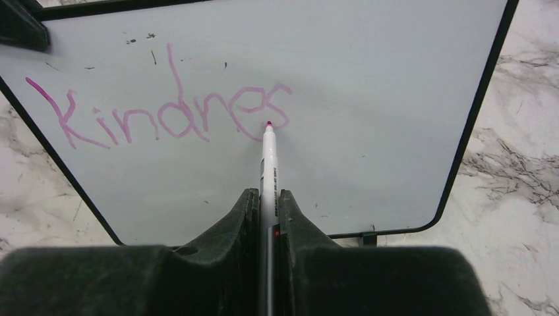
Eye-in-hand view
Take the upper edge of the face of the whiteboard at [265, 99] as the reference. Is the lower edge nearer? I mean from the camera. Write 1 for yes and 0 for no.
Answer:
0
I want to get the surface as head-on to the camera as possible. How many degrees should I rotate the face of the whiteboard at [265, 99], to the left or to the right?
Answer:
turn it right by 2°
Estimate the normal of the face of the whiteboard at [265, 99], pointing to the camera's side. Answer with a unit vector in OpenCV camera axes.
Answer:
(0.00, 0.60, -0.80)
